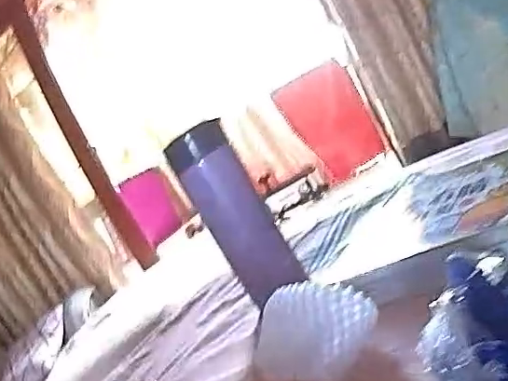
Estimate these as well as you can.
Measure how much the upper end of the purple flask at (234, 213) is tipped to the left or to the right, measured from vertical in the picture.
32° left
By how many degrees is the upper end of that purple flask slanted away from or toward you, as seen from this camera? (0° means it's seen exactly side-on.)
6° toward
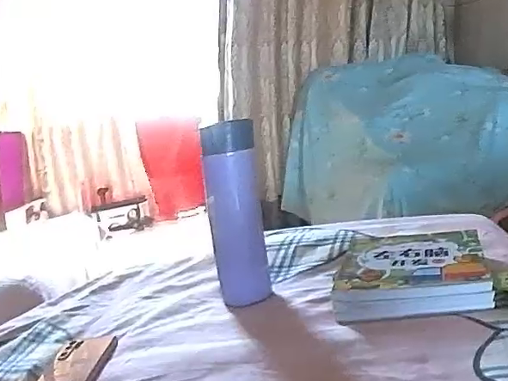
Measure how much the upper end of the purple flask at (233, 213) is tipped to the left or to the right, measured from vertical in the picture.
8° left
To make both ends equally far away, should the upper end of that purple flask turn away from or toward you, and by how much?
turn it 8° away from me
